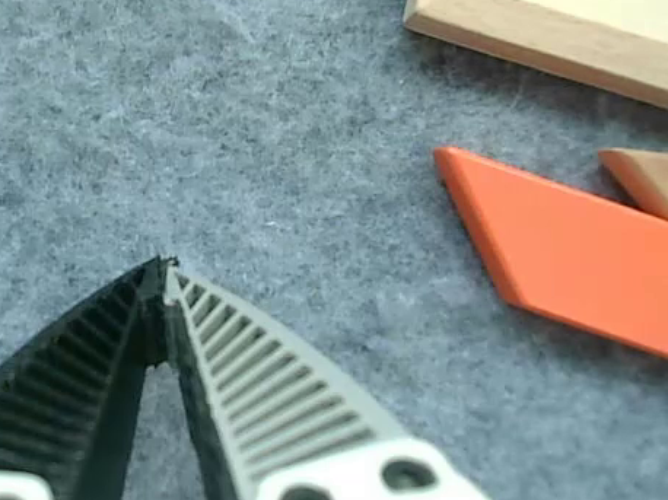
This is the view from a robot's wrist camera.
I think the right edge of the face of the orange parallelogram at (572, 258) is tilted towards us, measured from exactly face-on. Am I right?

No.

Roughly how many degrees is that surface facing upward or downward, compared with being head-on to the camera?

Down by 3 degrees.

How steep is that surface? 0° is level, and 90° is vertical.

2 degrees.

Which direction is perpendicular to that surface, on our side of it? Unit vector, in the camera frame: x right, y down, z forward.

(0.17, 0.05, -0.98)

